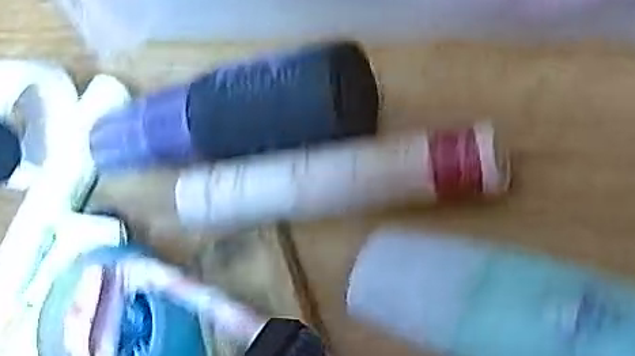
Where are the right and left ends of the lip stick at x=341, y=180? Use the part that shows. x=507, y=157 and x=175, y=203
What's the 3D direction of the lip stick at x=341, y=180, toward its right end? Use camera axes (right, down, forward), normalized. (0.90, -0.13, -0.42)
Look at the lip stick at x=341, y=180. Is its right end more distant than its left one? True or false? false
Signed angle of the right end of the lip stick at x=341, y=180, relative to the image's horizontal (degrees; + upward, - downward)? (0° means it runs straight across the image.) 8
